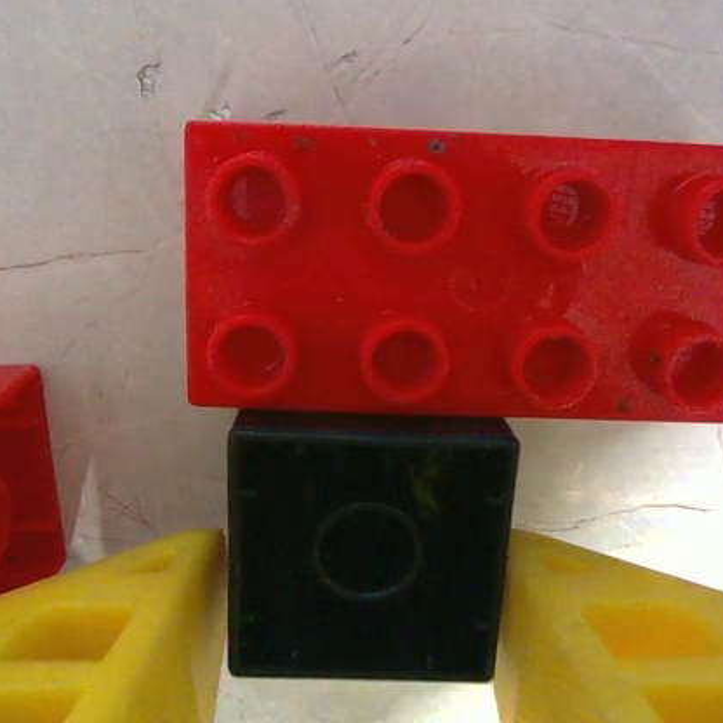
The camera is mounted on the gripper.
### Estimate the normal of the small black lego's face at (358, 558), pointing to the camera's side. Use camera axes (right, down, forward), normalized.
[0.01, 0.28, -0.96]

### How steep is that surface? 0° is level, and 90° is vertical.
2°

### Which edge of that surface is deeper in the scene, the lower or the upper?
Lower

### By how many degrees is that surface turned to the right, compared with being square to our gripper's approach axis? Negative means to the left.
0

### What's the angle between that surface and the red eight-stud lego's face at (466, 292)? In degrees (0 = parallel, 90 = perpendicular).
1°

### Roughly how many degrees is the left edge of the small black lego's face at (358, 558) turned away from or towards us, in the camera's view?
1° towards

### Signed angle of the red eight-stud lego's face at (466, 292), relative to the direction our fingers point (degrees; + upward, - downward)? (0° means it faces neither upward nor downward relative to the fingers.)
14

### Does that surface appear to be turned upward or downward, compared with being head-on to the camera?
Down

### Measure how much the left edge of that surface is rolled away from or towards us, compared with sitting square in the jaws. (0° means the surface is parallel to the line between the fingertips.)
1° towards

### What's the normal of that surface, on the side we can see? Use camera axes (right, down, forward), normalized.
[0.03, 0.27, -0.96]

